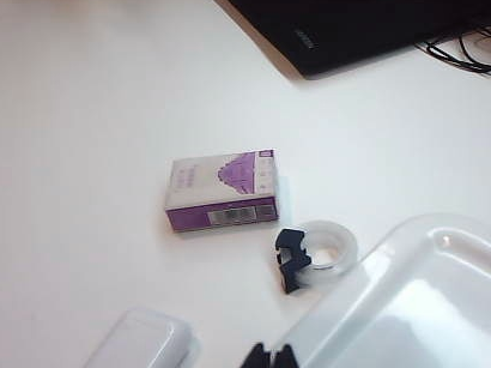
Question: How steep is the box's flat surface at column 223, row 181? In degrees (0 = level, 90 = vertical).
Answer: 2 degrees

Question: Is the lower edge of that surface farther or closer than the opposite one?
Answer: closer

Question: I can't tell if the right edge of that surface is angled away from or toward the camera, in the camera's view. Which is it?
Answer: toward the camera

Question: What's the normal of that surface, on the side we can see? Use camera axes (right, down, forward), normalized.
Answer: x=-0.18, y=-0.74, z=-0.65

